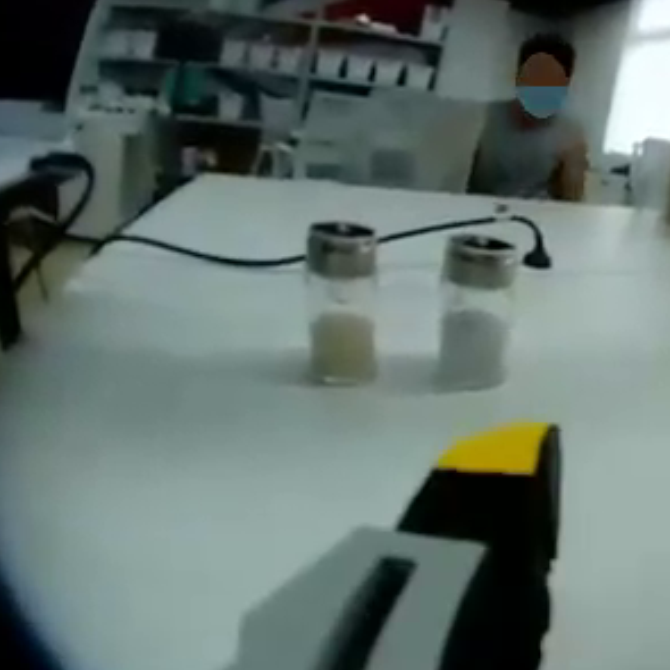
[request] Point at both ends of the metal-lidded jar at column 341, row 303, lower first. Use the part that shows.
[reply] column 347, row 383 and column 340, row 223
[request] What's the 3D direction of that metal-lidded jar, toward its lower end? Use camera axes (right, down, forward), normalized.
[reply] x=0.04, y=0.88, z=0.47
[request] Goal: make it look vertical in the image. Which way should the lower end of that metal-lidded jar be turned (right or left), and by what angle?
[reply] Turn it left by 3°
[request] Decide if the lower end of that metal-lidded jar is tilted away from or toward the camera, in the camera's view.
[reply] Away
